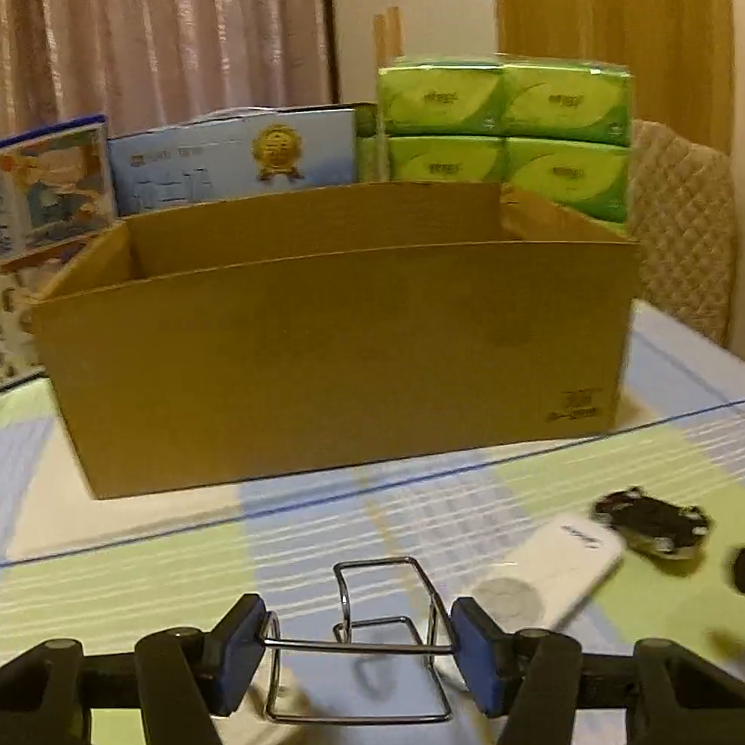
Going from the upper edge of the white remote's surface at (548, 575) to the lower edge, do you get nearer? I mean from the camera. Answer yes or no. yes
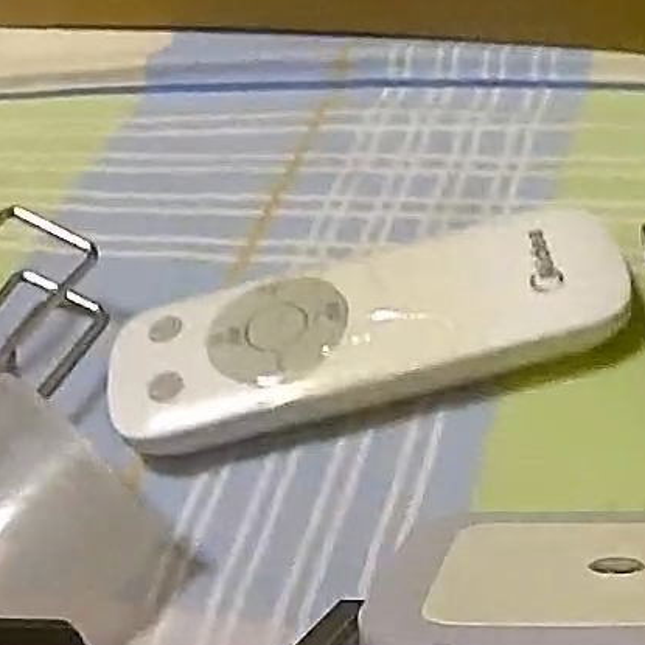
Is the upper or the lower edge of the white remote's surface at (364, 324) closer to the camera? lower
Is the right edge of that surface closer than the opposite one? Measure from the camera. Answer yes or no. yes
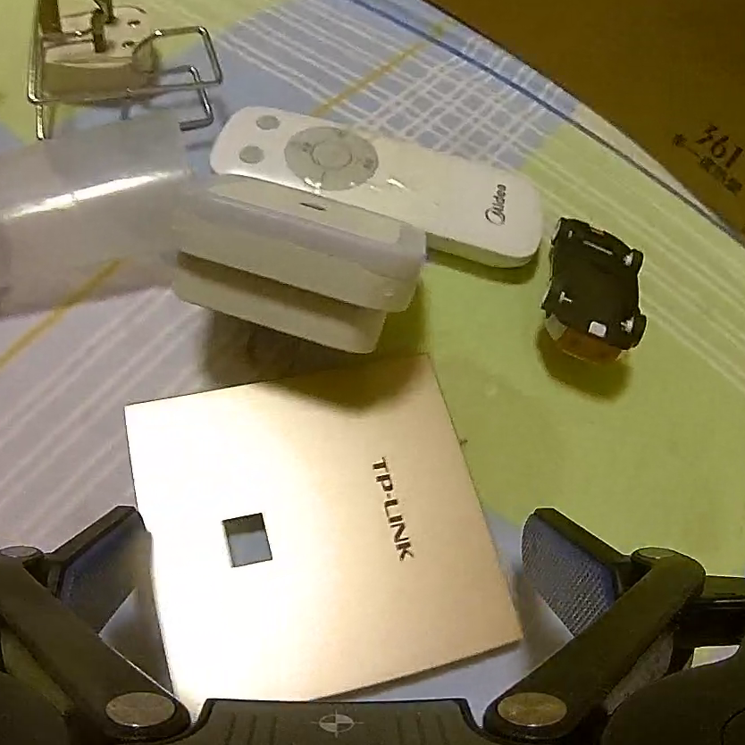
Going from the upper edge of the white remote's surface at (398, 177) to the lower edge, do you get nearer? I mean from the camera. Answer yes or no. yes
